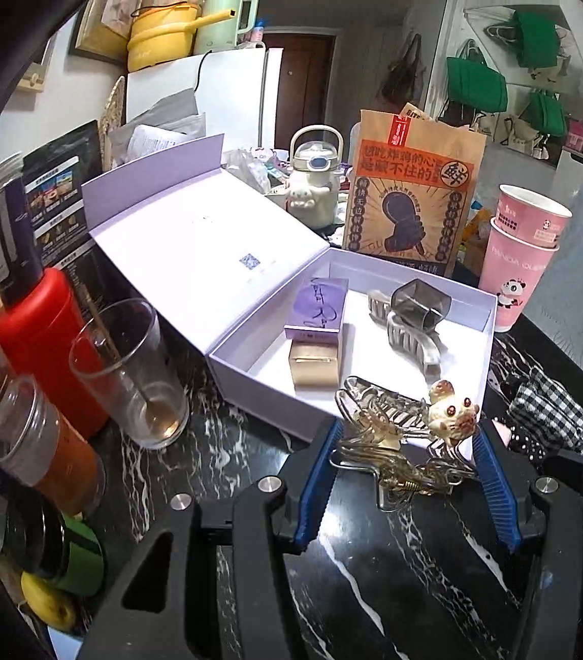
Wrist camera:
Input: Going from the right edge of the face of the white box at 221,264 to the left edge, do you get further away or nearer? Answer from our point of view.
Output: nearer
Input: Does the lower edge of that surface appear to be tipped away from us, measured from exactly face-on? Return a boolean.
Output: false
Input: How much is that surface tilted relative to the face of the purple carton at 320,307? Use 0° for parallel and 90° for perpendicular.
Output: 26°
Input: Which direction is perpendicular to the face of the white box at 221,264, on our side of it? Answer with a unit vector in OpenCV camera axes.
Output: [0.28, -0.54, -0.79]
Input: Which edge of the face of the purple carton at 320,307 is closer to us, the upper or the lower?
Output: the lower edge
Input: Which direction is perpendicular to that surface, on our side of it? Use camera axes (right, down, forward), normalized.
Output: [-0.10, -0.75, -0.65]
